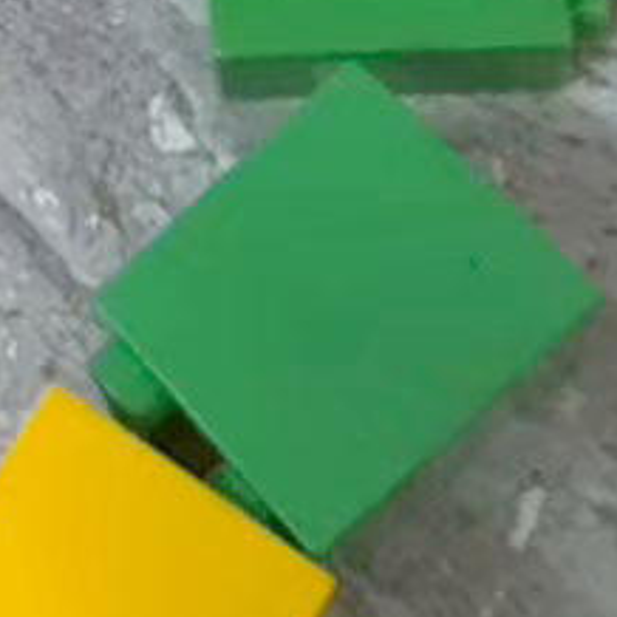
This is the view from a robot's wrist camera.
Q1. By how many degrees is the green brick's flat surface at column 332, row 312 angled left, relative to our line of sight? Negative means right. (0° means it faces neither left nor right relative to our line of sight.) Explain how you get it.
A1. Normal (right, down, forward): [-0.02, -0.21, -0.98]
Result: 1

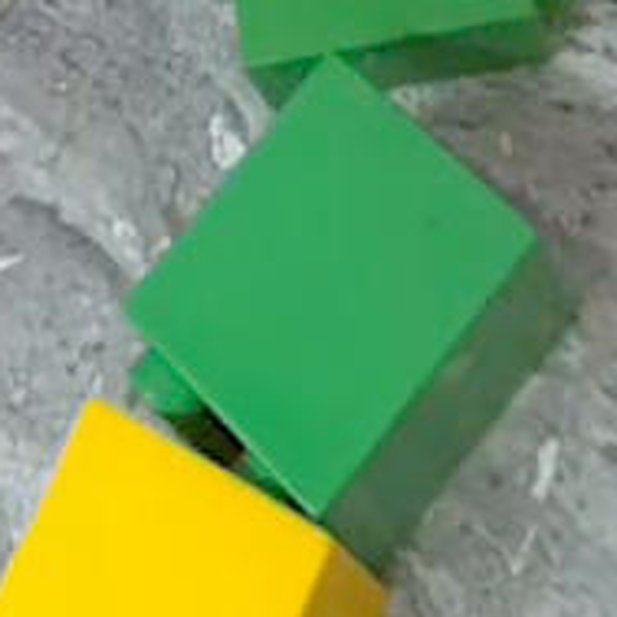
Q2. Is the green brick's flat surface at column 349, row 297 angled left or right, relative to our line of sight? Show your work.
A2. Normal (right, down, forward): [-0.22, -0.24, -0.94]
Result: left

